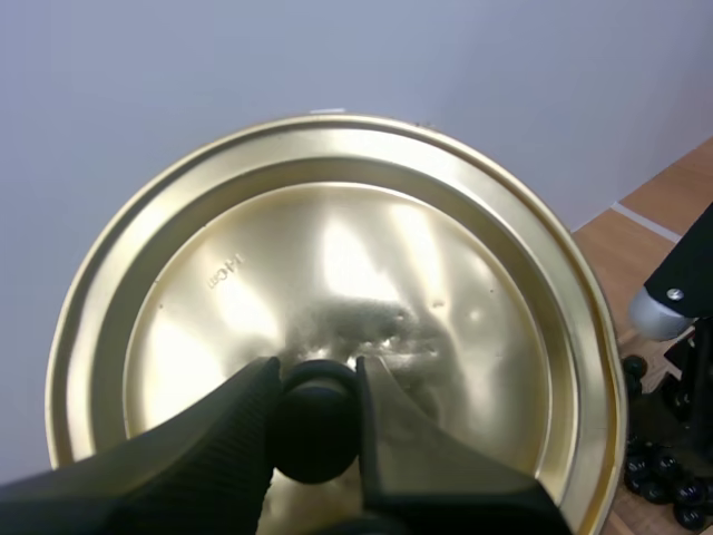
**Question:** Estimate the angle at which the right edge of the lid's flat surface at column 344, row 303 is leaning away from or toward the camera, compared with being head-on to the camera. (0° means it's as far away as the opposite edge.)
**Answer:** 6 degrees toward the camera

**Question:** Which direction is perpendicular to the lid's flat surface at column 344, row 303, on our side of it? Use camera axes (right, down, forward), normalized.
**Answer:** (-0.07, -0.01, -1.00)

